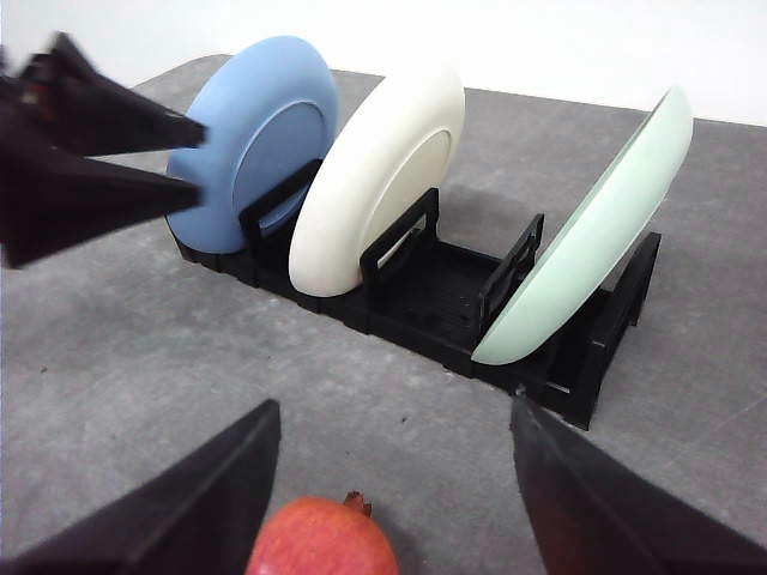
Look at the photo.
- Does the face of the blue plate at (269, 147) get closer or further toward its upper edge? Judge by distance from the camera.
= Closer
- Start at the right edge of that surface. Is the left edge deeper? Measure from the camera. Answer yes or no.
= No
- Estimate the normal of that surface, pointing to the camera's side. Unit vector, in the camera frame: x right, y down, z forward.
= (0.79, 0.56, -0.23)
